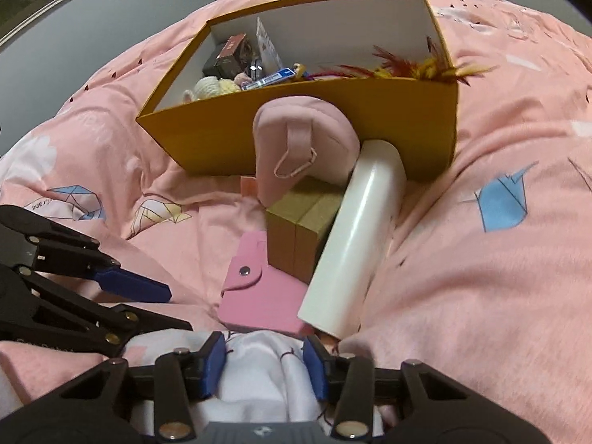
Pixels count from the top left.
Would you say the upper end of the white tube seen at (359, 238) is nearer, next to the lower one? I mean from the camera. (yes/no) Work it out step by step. Ends: upper (390, 143); lower (323, 332)
Axis, lower to upper (right, down, forward): x=0.38, y=-0.86, z=0.34
Result: No.
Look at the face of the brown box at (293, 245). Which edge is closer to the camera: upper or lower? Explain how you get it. Normal (right, down, forward): x=-0.54, y=0.51, z=-0.67
Result: The upper edge.
